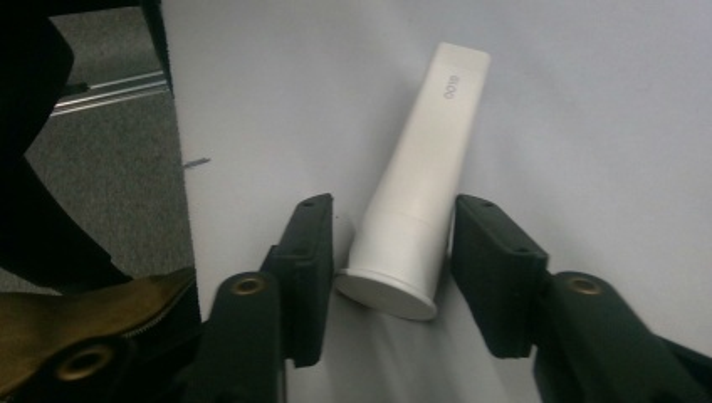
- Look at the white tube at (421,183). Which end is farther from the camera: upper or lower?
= upper
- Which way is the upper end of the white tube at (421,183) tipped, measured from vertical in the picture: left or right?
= right
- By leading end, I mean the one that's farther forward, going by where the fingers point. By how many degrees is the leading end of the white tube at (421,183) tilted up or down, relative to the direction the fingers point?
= up by 42 degrees
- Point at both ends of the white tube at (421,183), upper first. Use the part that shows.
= (462,47) and (382,310)
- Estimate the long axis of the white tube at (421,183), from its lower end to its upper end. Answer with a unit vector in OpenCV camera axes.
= x=0.33, y=-0.82, z=0.47
